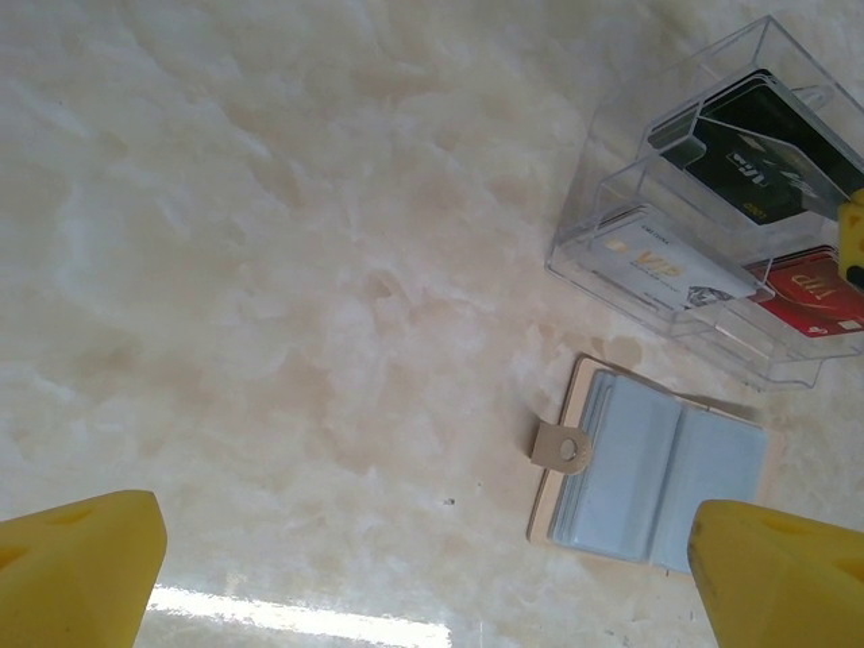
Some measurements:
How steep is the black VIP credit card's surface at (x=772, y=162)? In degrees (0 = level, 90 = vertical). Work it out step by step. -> Normal (right, down, forward): (-0.15, 0.84, -0.53)
Up: (0.42, -0.01, -0.91)
Result: 66°.
